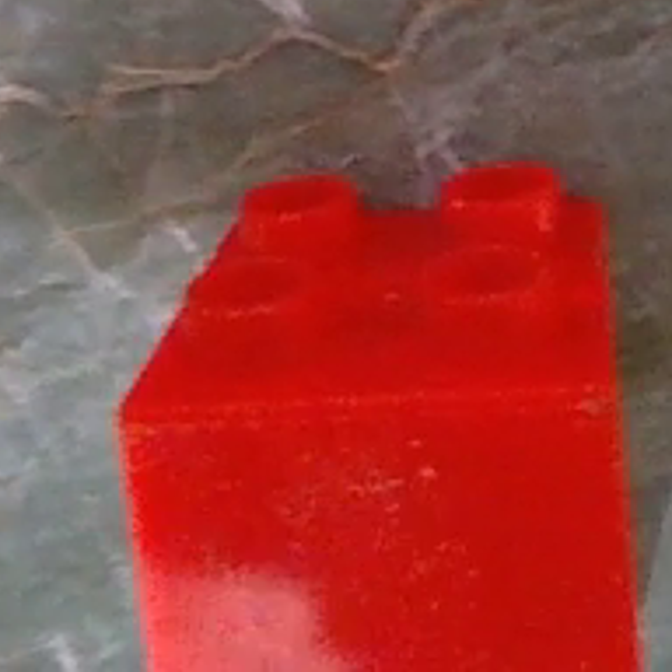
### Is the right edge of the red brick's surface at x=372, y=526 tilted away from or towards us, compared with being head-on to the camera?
Towards

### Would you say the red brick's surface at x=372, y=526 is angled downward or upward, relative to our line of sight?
Down

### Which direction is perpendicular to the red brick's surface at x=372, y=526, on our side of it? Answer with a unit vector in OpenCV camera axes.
x=-0.15, y=0.44, z=-0.88

